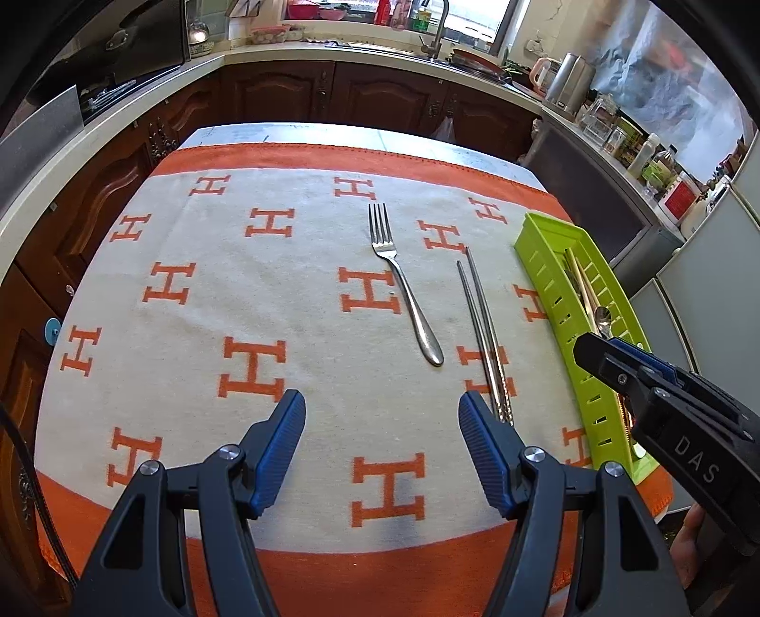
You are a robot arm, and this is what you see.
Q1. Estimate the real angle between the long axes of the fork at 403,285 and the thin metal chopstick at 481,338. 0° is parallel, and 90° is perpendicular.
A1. 13°.

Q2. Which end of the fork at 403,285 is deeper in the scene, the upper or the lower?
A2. Upper.

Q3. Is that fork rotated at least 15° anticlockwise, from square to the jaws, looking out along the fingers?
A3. Yes.

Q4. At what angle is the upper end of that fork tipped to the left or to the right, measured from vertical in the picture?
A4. 24° left.

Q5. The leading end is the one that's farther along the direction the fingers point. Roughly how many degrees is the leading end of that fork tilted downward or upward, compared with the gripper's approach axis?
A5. 46° up.

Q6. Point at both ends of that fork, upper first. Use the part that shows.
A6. 367,205 and 438,366

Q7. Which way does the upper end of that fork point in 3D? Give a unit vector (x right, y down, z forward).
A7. (-0.30, -0.82, 0.50)

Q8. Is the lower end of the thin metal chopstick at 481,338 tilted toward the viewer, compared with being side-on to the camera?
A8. Yes.

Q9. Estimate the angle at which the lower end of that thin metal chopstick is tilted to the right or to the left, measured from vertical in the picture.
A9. 15° right.

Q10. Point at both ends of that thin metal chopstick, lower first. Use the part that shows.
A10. 499,417 and 457,260

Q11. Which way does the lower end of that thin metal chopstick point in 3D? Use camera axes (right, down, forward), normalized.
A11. (0.08, 0.83, -0.56)

